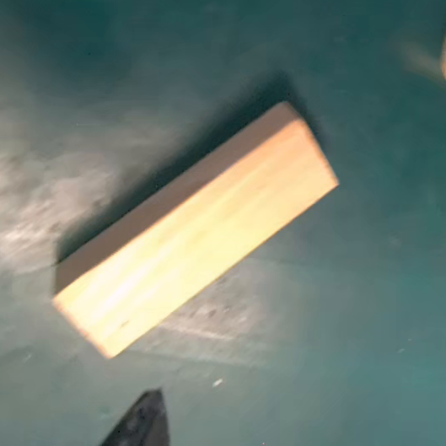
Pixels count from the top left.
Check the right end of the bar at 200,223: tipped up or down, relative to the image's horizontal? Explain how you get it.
Ends: right 315,136; left 66,325
Result: Up
